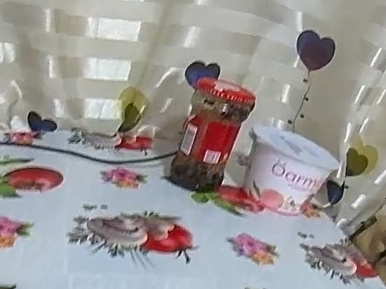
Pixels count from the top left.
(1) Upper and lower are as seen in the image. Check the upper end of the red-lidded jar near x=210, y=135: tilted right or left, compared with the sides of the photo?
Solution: right
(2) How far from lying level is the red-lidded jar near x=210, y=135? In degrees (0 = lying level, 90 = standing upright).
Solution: 88°
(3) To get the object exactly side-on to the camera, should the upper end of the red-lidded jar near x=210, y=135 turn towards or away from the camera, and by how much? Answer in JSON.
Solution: {"turn": "away", "degrees": 17}
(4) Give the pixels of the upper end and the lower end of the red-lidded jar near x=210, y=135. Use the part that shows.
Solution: x=228, y=81 and x=193, y=190
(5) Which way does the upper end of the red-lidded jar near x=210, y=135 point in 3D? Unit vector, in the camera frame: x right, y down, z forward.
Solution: x=0.24, y=-0.92, z=-0.32
